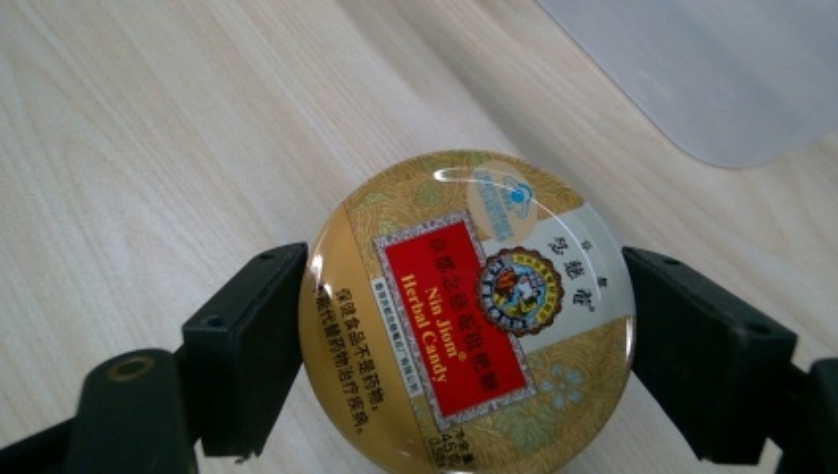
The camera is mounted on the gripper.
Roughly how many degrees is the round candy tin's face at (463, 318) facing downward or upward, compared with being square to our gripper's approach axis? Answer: upward by 29 degrees
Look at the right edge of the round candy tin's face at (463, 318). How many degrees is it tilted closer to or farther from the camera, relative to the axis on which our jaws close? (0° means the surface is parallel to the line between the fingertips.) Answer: 0 degrees
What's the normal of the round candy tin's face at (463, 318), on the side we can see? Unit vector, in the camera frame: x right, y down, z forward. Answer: [0.01, -0.20, -0.98]
